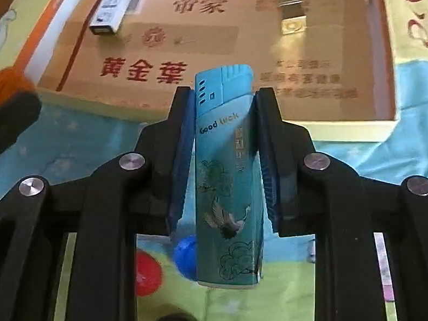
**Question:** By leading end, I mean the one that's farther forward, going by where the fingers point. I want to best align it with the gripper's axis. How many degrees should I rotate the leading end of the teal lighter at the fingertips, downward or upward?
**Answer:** turn it downward by 48 degrees

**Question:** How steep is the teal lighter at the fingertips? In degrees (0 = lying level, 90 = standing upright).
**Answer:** 15 degrees

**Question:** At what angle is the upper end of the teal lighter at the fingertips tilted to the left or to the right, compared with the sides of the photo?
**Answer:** to the left by 3 degrees

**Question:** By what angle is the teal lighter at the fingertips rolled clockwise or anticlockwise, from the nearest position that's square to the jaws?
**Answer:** anticlockwise by 4 degrees

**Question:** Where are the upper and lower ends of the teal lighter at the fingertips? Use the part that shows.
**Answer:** (x=222, y=65) and (x=234, y=287)

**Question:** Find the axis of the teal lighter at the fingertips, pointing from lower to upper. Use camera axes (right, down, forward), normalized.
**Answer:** (-0.04, -1.00, 0.03)

